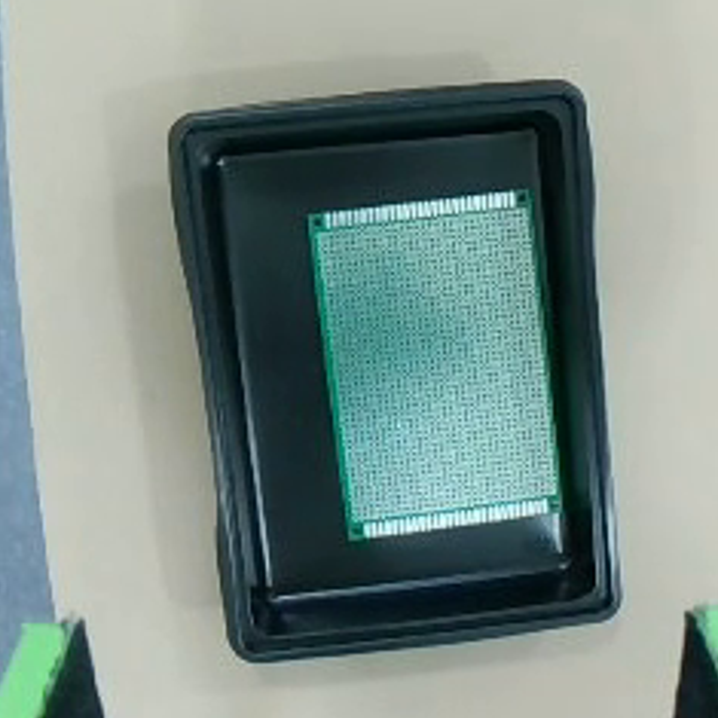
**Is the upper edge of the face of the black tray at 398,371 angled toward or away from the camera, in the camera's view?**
Toward the camera.

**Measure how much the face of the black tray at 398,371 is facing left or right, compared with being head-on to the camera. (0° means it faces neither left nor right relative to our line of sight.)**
Right by 5 degrees.

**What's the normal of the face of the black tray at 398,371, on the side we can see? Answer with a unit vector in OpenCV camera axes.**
x=0.04, y=0.14, z=-0.99

